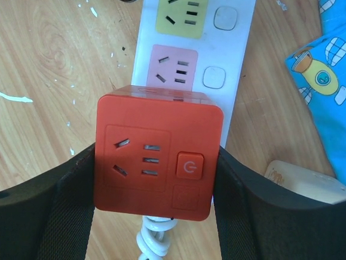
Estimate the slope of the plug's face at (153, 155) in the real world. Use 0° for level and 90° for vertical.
4°

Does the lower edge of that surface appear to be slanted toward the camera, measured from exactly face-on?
no

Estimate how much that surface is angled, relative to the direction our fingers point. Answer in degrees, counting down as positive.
-40

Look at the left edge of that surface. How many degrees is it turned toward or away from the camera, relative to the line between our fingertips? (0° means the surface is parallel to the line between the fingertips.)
away by 1°

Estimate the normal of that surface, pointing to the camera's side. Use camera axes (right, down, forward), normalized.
x=0.00, y=0.23, z=-0.97

